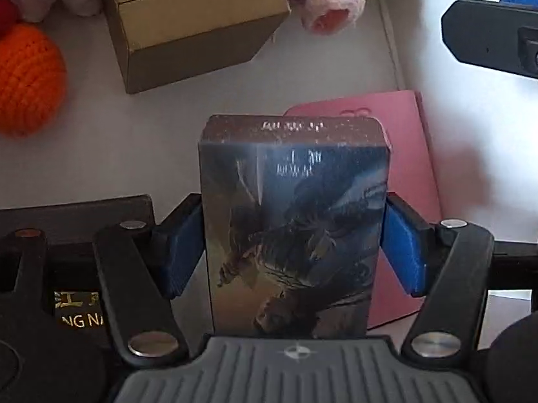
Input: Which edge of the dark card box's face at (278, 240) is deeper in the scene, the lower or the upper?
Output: the lower edge
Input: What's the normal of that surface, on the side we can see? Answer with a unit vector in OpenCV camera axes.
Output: (-0.02, 0.37, -0.93)
